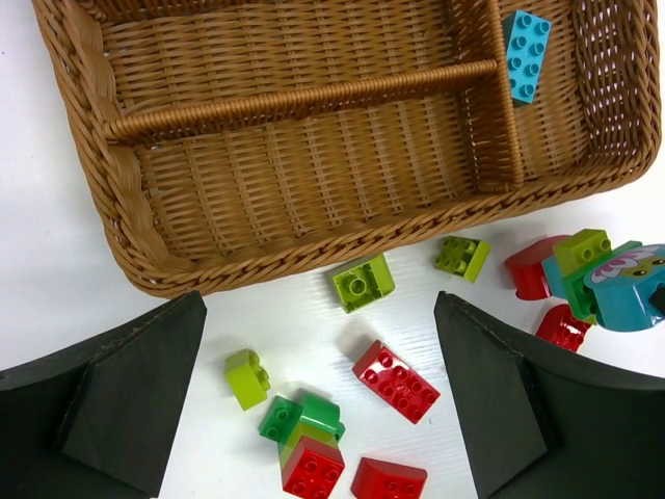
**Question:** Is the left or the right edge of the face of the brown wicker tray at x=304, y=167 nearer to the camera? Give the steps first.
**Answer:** Normal (right, down, forward): x=0.21, y=0.08, z=-0.97
Result: left

